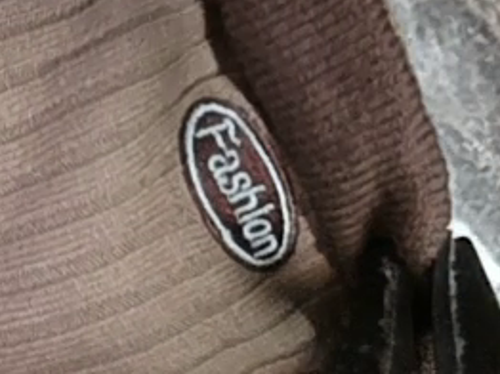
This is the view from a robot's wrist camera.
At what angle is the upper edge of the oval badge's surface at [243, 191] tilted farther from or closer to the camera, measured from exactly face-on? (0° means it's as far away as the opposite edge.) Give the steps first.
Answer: Normal (right, down, forward): x=0.35, y=0.16, z=-0.92
Result: 11 deg closer
